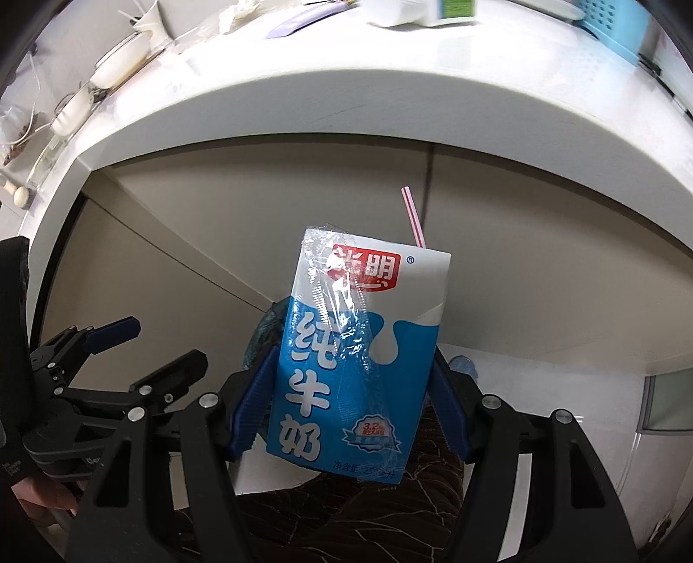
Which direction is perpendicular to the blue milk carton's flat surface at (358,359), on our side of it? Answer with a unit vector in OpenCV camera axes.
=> x=-0.11, y=-0.14, z=-0.98
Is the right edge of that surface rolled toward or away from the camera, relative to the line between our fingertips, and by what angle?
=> 5° toward
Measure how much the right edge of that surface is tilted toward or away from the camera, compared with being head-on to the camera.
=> 4° toward
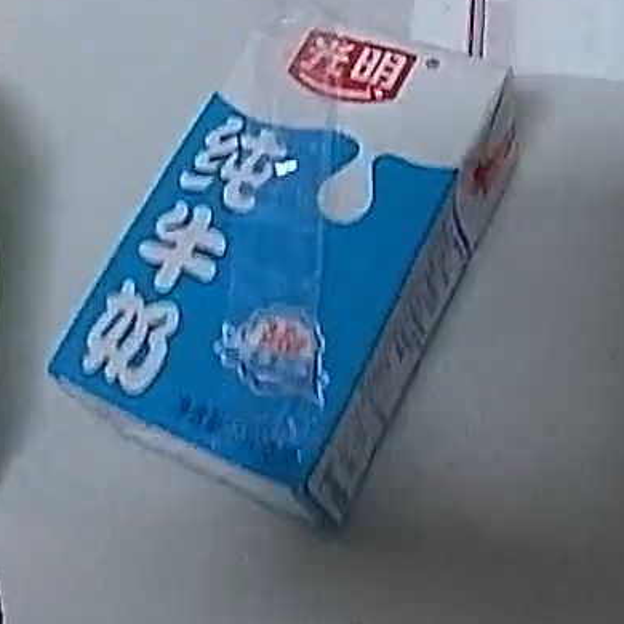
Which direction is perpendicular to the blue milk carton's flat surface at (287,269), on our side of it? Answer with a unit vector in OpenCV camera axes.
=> x=-0.19, y=-0.40, z=-0.90
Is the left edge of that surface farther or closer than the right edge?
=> farther
